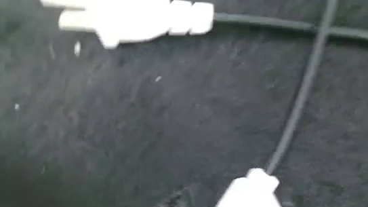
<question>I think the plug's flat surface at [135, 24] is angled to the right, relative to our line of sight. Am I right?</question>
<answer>no</answer>
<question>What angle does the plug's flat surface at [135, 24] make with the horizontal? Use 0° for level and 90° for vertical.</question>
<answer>1°</answer>
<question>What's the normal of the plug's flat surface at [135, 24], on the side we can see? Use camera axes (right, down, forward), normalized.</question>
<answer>(-0.13, 0.11, -0.99)</answer>
